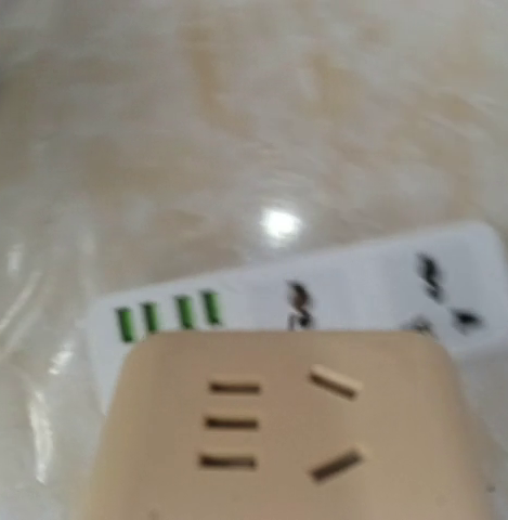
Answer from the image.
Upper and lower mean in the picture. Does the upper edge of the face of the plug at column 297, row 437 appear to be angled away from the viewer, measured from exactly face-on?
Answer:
Yes.
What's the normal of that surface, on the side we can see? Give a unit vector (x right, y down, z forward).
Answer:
(-0.03, -0.80, -0.60)
